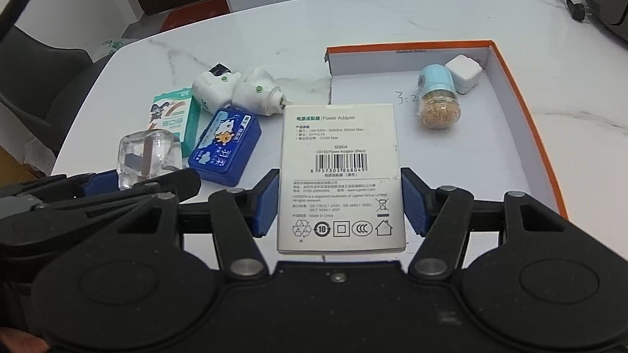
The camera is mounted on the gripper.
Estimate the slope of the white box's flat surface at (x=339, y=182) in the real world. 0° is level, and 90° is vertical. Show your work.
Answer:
Normal (right, down, forward): x=-0.08, y=-0.29, z=-0.95
Up: x=-0.17, y=-0.49, z=-0.86
Result: 14°
